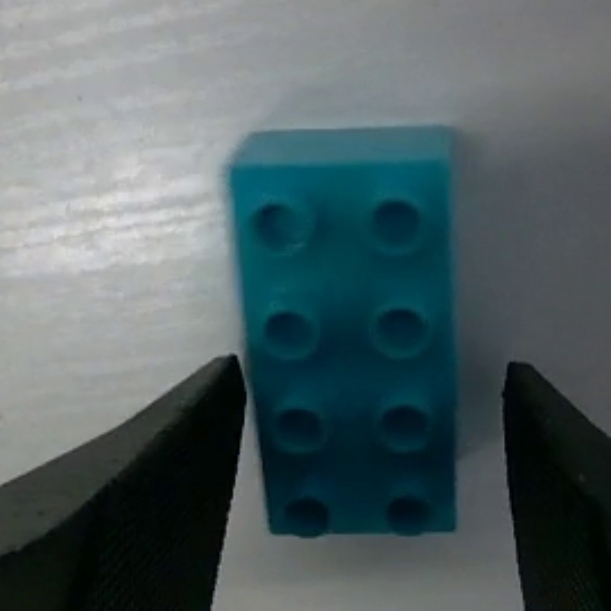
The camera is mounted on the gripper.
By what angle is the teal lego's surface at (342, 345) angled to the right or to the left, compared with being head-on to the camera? Left by 6°.
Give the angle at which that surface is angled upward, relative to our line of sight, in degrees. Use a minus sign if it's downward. -26
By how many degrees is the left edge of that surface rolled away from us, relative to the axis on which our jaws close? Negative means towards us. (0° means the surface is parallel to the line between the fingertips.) 1
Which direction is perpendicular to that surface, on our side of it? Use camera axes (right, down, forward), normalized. (-0.14, 0.40, -0.91)
